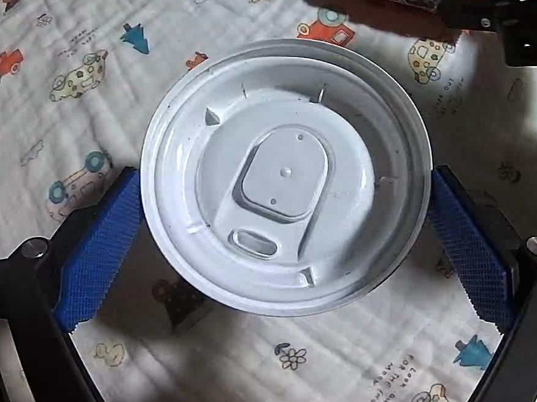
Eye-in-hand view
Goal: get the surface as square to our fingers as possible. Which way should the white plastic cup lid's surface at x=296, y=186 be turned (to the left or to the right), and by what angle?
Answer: 0°.
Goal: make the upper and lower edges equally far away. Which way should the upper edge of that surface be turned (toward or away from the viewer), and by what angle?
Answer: Turn it toward the viewer by 11°.
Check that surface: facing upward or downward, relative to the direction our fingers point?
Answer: Upward.
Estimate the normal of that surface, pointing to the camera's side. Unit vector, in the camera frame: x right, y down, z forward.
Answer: (-0.02, -0.15, -0.99)
